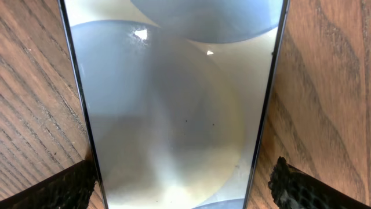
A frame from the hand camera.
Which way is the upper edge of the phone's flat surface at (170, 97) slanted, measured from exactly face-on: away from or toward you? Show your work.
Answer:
Normal (right, down, forward): (0.07, 0.39, -0.92)
Result: toward
